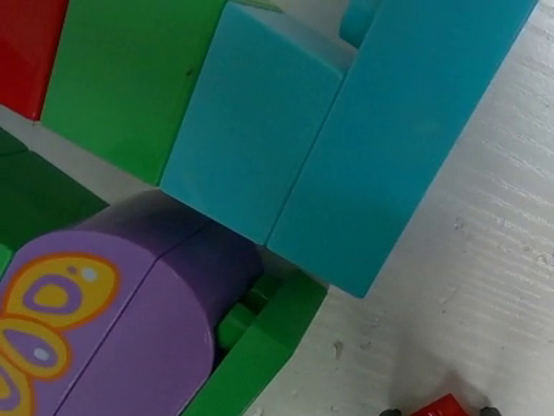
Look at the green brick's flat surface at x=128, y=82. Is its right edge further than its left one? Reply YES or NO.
NO
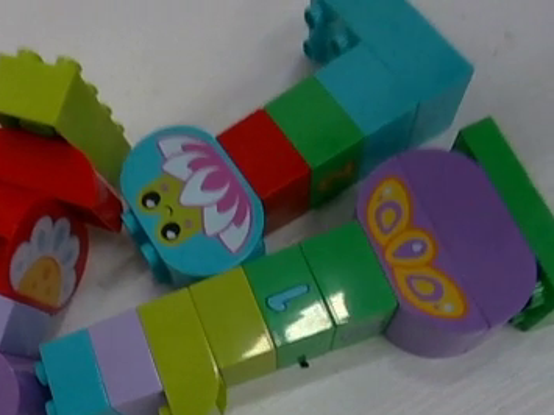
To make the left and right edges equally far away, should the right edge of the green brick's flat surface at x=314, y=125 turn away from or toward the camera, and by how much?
turn it 1 degree away from the camera
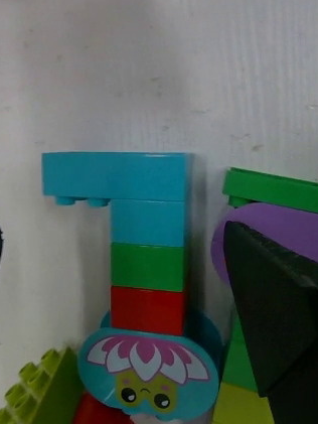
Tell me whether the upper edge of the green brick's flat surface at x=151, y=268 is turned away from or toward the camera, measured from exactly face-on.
toward the camera
